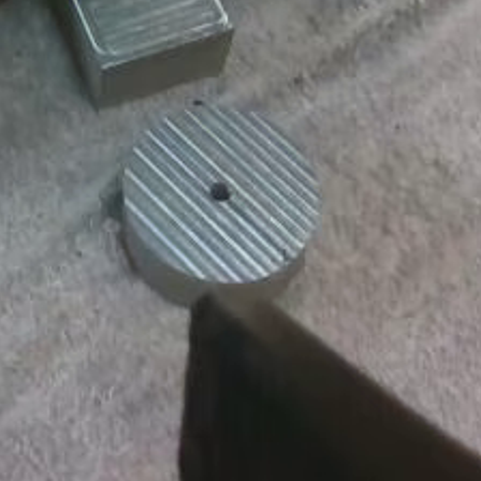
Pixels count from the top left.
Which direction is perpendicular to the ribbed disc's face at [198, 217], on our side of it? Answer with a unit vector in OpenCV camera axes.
(0.09, -0.29, -0.95)

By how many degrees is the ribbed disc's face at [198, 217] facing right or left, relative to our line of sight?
Right by 4 deg.

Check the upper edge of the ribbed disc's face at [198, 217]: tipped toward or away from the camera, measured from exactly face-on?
Away.

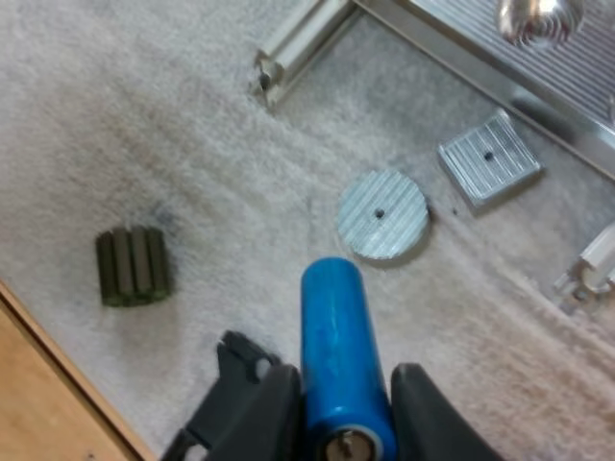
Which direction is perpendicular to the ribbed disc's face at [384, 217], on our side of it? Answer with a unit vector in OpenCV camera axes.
(-0.31, -0.28, -0.91)

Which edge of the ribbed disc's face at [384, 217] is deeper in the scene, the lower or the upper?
Upper.

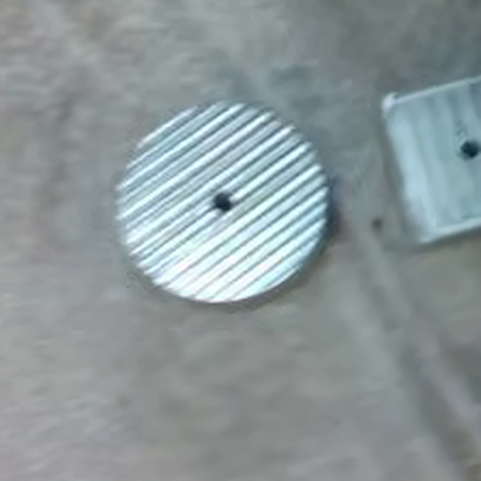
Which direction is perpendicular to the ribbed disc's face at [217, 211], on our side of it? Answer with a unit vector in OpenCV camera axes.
(-0.10, -0.14, -0.98)

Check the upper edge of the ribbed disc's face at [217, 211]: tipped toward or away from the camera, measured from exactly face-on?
Away.

